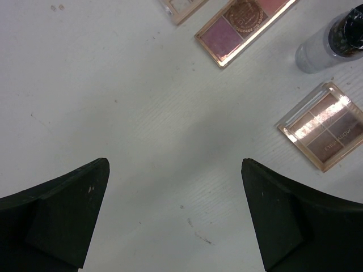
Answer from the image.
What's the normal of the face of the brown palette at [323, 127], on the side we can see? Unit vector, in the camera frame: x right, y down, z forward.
x=-0.22, y=0.11, z=-0.97

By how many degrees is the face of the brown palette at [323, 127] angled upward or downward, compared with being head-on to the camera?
down by 5°

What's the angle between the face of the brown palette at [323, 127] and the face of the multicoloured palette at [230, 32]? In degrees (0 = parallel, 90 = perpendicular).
3°

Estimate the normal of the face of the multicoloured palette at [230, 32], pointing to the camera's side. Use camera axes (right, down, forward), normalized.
x=-0.18, y=0.11, z=-0.98

